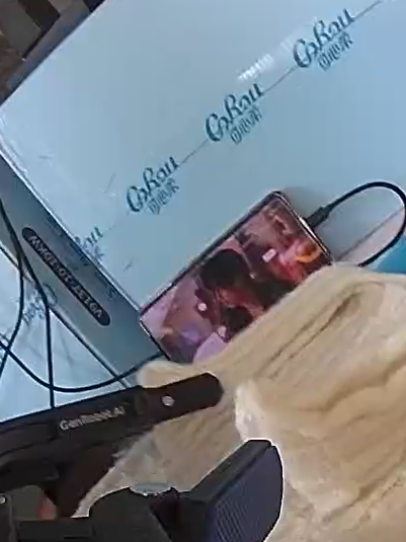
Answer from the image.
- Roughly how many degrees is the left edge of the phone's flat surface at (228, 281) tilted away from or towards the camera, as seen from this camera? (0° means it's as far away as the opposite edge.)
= 19° away from the camera
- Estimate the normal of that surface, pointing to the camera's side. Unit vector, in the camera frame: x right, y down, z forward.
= x=-0.35, y=0.11, z=-0.93
